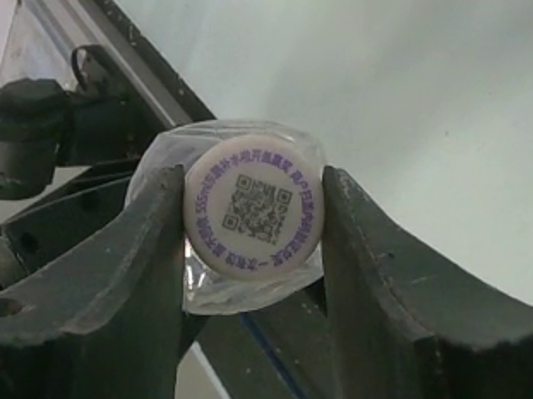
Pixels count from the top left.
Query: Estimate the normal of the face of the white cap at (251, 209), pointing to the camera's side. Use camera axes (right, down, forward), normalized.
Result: [0.06, -0.09, -0.99]
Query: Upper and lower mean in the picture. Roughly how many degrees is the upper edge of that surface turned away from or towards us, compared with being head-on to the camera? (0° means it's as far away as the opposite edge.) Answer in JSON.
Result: {"direction": "away", "degrees": 4}
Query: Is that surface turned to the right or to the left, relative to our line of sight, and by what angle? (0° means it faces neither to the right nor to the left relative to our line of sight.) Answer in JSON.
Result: {"direction": "right", "degrees": 2}
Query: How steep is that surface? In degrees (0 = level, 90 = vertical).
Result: 53 degrees
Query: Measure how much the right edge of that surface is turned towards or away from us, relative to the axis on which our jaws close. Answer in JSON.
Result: {"direction": "away", "degrees": 4}
